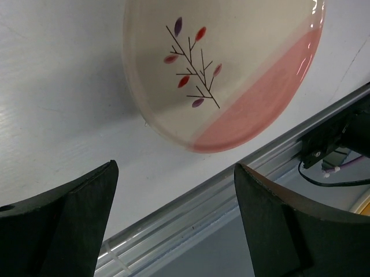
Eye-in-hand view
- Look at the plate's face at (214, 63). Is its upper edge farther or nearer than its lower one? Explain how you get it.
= Normal (right, down, forward): x=0.46, y=0.42, z=-0.78
Result: Nearer
